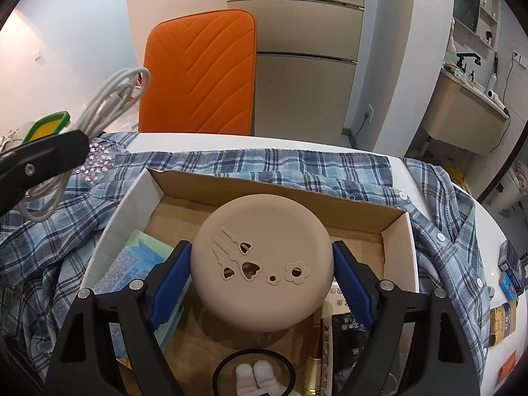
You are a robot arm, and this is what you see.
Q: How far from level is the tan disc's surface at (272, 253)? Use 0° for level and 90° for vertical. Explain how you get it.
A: Normal (right, down, forward): [-0.02, -0.49, -0.87]
Up: [0.02, -0.60, -0.80]
Result: 8°
